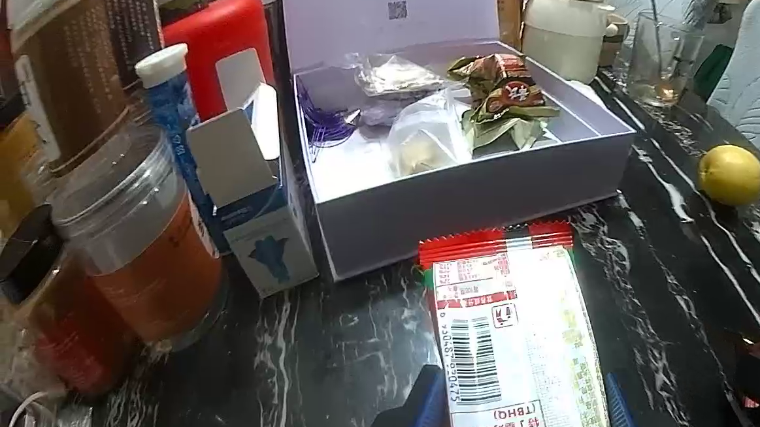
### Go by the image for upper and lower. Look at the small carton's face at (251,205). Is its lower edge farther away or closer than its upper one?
farther away

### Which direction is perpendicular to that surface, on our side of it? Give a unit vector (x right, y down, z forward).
(0.29, 0.59, -0.76)

